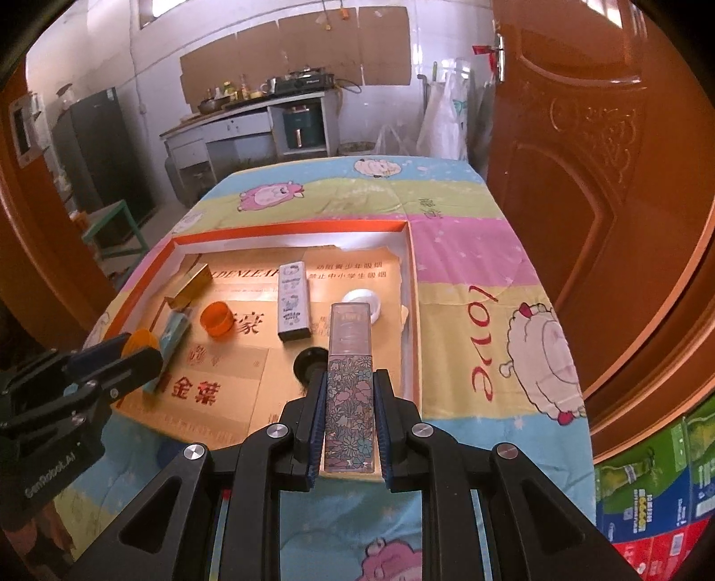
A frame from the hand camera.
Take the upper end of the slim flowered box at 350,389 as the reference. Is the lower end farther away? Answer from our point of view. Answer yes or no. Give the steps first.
Ends: lower 350,476; upper 350,301
Axis, upper to lower (right, down, forward): (0.01, 0.79, -0.61)
Result: No
